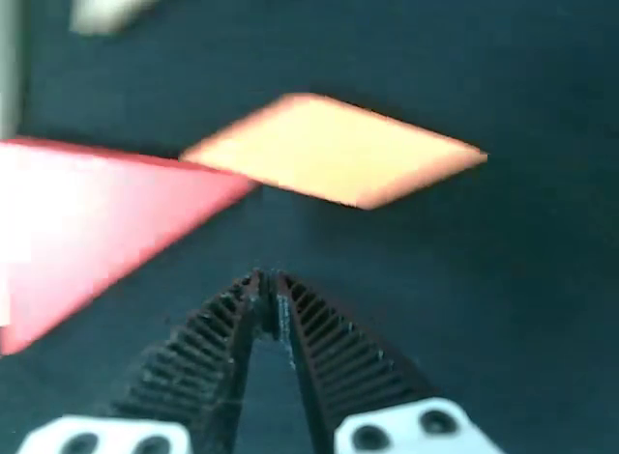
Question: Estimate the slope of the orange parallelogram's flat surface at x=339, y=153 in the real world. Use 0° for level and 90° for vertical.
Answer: 0 degrees.

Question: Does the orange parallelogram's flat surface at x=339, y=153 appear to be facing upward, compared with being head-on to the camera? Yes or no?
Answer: No.

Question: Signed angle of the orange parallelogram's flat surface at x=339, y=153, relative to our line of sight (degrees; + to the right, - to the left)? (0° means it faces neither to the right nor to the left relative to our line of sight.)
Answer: 5

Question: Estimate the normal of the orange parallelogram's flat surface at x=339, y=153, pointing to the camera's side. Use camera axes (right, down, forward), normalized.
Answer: x=0.02, y=0.36, z=-0.93

